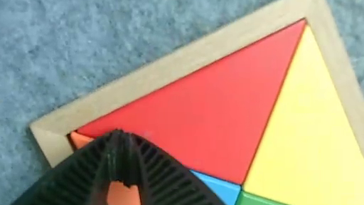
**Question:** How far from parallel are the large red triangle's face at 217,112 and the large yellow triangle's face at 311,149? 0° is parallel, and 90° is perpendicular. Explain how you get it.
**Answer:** Normal (right, down, forward): [0.16, 0.17, -0.97]
Other normal: [0.20, 0.19, -0.96]
Result: 3 deg.

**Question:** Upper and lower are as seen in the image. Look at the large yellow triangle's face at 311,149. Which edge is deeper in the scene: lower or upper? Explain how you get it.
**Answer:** Normal (right, down, forward): [0.20, 0.19, -0.96]
Result: Lower.

